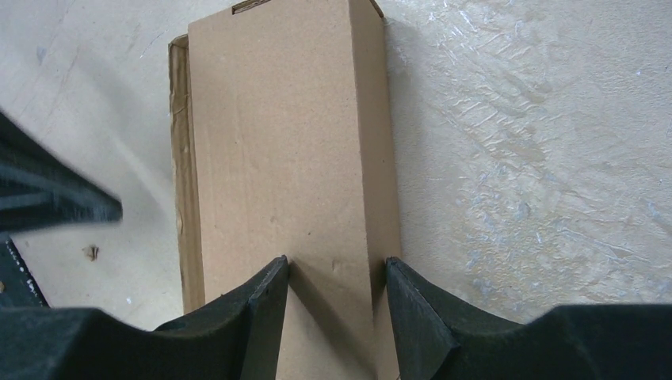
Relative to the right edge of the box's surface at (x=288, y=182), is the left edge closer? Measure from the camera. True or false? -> false
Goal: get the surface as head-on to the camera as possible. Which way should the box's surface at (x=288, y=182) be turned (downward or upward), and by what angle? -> 0°
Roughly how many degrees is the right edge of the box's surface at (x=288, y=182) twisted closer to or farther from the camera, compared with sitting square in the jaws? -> 26° closer to the camera
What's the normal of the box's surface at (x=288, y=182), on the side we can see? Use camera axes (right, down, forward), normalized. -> [-0.45, 0.02, -0.89]
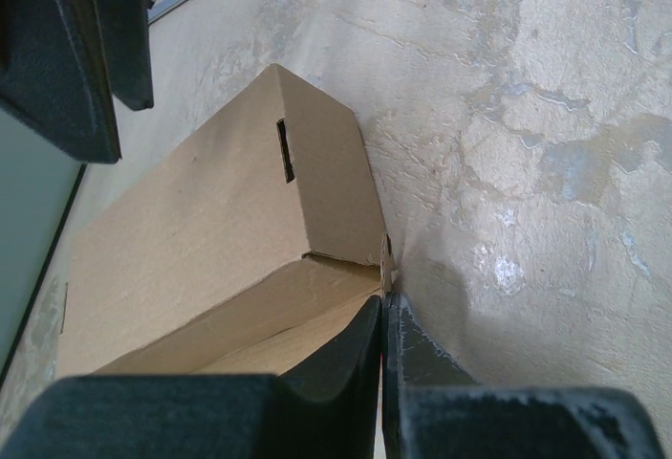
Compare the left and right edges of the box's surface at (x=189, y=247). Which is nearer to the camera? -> the right edge
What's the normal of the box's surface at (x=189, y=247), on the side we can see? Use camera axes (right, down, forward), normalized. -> [-0.65, -0.24, -0.72]
